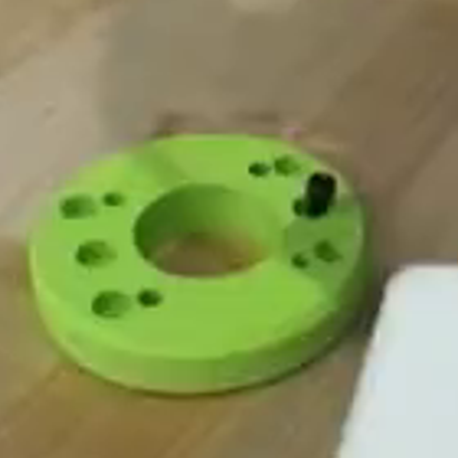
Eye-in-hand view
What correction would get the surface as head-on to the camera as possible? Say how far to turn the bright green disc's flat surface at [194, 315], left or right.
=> Turn it right by 3°.
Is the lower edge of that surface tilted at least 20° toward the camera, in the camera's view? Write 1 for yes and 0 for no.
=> 1
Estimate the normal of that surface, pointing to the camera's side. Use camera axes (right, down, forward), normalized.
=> x=-0.02, y=-0.71, z=-0.70
